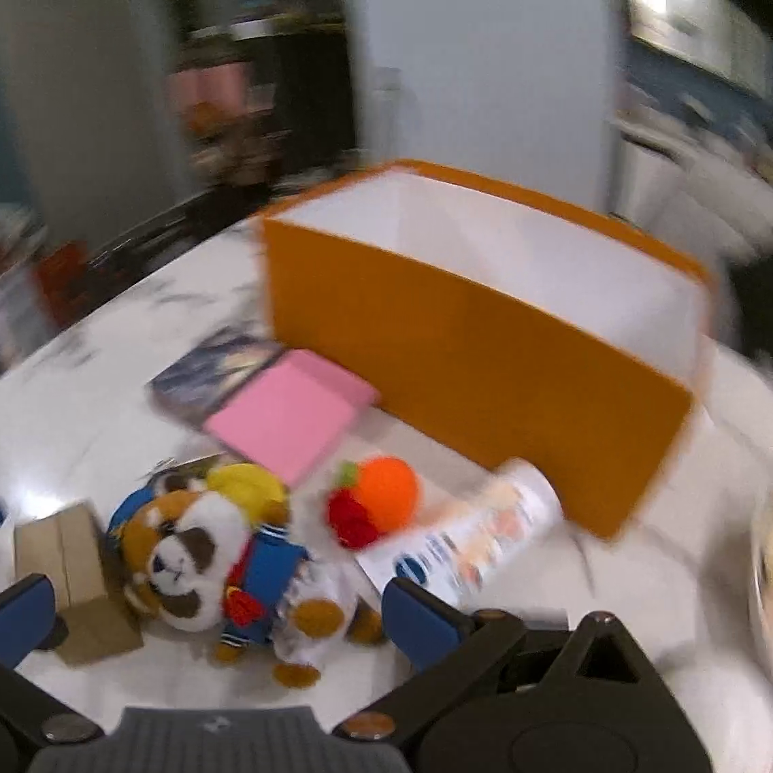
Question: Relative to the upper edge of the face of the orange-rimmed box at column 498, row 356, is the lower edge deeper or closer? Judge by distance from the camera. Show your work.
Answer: Normal (right, down, forward): (-0.63, 0.44, -0.64)
Result: Deeper.

